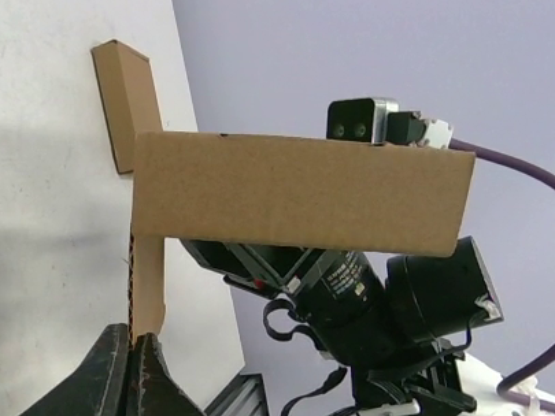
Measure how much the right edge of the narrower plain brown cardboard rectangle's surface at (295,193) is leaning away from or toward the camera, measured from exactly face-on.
away from the camera by 7°
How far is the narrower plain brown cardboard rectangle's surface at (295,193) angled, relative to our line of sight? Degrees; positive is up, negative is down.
-2
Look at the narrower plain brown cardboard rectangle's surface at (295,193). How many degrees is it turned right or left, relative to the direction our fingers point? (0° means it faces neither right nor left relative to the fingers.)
left by 9°
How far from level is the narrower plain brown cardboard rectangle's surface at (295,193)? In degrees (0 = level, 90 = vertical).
74°
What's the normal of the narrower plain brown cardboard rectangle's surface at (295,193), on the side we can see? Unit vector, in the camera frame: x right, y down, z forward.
x=0.10, y=0.05, z=-0.99
